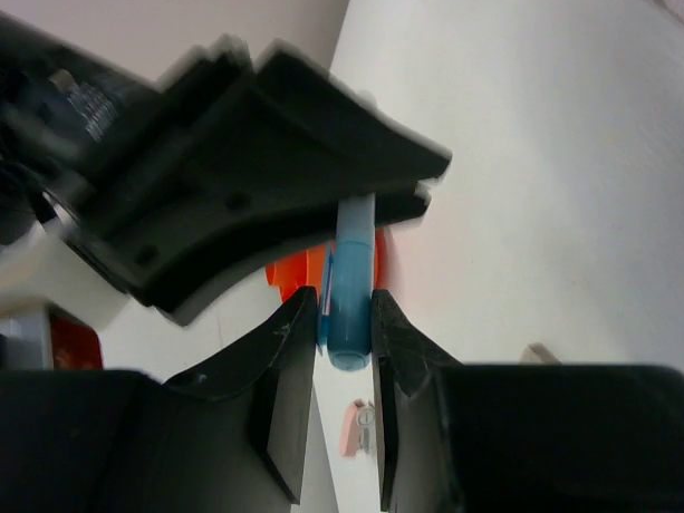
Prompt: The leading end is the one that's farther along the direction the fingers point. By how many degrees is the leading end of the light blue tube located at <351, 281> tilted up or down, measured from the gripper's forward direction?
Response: Up by 7°

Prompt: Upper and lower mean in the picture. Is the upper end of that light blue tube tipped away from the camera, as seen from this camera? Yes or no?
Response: Yes

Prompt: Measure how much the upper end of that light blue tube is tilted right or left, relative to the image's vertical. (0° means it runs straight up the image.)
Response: Right by 4°

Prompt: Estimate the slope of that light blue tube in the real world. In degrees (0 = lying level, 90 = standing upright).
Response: 16°

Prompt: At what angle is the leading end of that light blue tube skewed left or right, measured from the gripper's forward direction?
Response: Right by 3°

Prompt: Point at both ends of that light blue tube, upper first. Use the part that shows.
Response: <358, 194> and <345, 370>

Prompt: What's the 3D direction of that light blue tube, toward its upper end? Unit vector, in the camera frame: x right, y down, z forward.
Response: [0.08, -0.85, 0.52]

